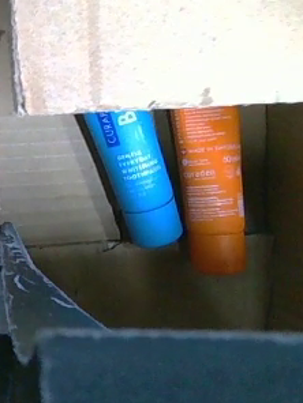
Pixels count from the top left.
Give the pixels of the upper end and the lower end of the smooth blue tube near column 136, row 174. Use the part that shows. column 113, row 102 and column 160, row 247
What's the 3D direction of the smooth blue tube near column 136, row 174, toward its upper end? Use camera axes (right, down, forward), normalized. (-0.27, -0.91, -0.31)
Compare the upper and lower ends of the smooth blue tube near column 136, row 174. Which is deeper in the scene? lower
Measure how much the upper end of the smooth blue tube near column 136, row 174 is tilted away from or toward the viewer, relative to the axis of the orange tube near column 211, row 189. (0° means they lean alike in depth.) toward by 6°
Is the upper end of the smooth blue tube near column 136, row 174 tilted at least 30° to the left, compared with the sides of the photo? no
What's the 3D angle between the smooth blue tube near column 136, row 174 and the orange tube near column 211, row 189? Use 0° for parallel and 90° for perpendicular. 12°
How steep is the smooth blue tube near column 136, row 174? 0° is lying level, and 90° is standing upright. 2°
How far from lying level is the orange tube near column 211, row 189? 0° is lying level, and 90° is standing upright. 0°
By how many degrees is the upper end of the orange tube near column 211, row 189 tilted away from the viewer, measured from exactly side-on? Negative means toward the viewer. -12
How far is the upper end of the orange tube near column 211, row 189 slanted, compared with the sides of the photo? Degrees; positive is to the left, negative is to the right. 6
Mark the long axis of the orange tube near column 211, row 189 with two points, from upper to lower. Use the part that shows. column 202, row 106 and column 220, row 274
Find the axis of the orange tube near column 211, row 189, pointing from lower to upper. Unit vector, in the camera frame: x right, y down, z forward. (-0.11, -0.97, -0.22)
